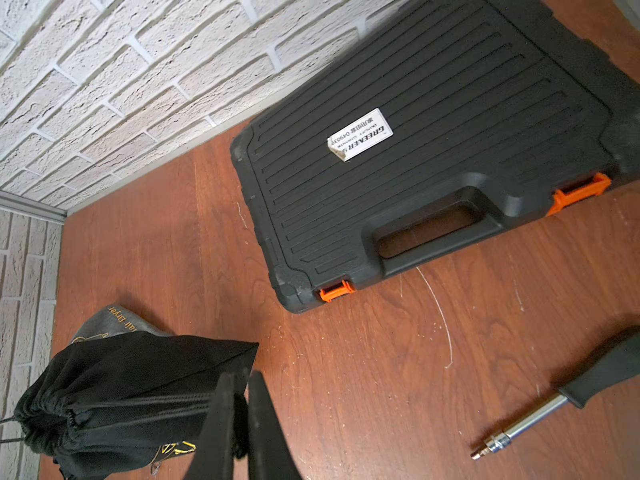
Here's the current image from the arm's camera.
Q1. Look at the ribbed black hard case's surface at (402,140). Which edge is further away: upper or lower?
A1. Upper.

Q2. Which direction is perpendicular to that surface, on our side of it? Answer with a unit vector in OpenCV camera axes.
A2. (-0.29, -0.19, -0.94)

